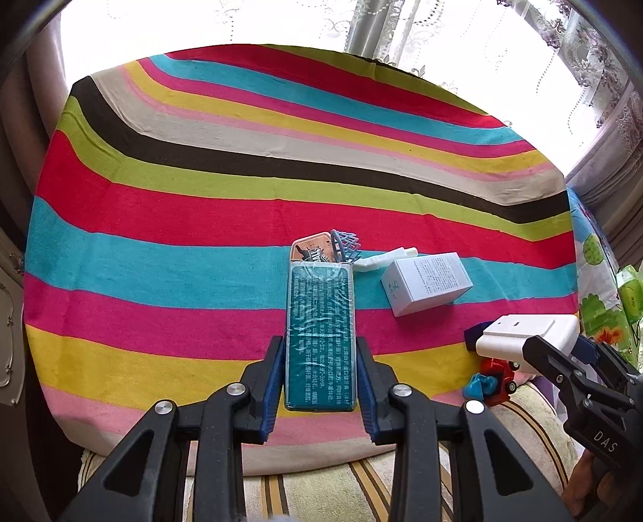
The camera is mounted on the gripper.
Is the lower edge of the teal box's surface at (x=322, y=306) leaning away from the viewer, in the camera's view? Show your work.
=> Normal (right, down, forward): [0.06, -0.46, -0.89]
Result: No
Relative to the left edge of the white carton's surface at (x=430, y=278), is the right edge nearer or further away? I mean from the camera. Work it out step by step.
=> Normal (right, down, forward): [0.19, -0.54, -0.82]
Result: Further away
